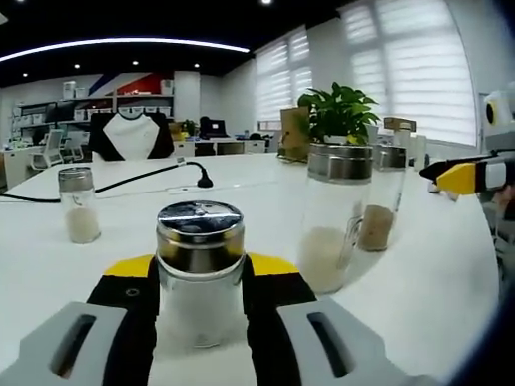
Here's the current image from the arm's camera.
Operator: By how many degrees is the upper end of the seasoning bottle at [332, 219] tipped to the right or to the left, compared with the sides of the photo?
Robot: 10 degrees right
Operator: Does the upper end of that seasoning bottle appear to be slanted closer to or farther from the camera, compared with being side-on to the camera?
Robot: closer
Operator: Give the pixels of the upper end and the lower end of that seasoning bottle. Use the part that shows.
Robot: [340, 144] and [314, 292]
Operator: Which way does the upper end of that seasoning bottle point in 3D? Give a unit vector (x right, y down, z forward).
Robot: (0.04, -0.96, -0.26)
